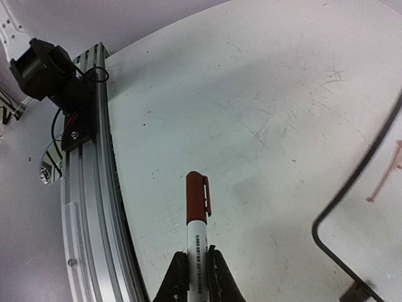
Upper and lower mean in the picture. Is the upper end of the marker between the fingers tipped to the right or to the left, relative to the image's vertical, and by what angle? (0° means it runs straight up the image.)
Left by 1 deg
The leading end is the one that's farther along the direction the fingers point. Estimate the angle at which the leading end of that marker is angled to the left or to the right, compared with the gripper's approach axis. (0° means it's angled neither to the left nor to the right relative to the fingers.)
0 deg
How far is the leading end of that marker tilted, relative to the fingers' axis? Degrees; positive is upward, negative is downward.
5
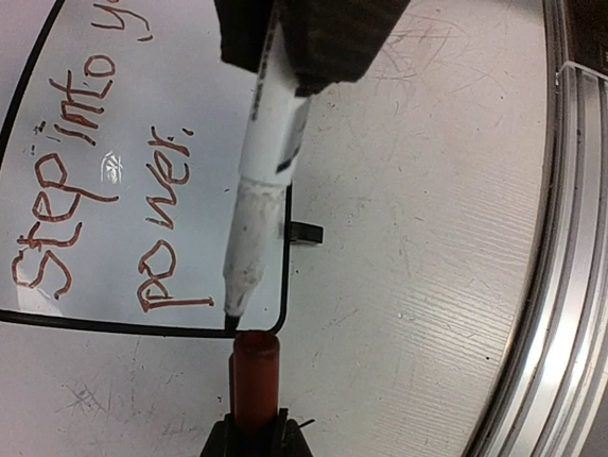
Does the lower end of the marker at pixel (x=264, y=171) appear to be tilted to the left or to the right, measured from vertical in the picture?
Left
